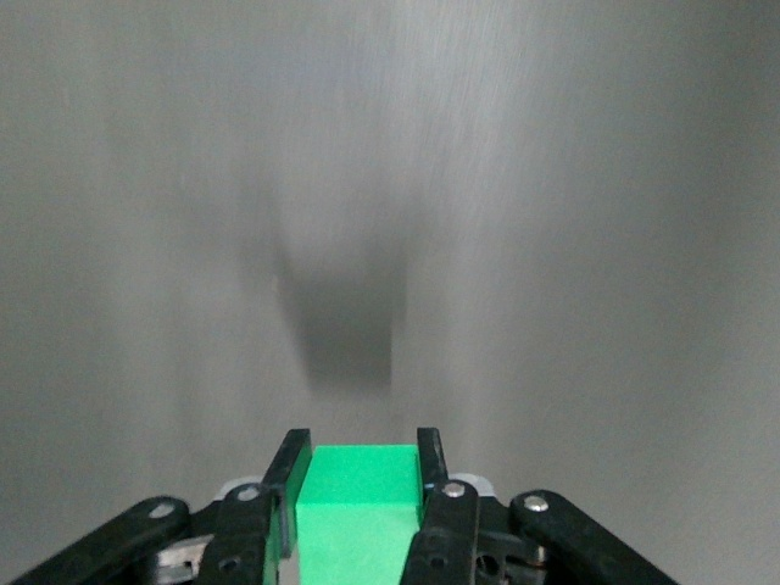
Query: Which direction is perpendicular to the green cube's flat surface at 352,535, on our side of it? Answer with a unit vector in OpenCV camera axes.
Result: (-0.04, 0.15, -0.99)
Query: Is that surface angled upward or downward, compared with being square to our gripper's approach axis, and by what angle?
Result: 4 degrees downward
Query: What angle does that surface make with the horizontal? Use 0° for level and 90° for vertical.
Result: 5 degrees
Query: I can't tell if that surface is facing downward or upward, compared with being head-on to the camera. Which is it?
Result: Downward
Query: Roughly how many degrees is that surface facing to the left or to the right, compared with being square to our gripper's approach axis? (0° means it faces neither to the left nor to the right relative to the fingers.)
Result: 2 degrees to the left
